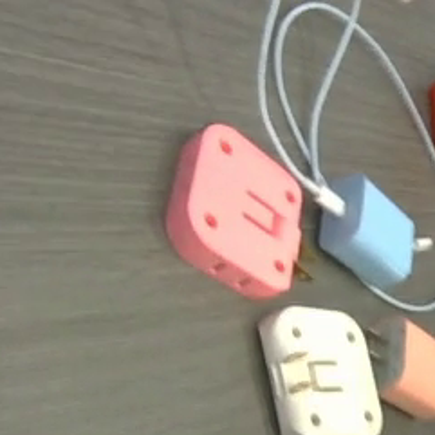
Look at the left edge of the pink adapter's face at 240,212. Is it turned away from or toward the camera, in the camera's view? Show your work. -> Normal (right, down, forward): x=0.62, y=-0.39, z=-0.68
Result: Toward the camera.
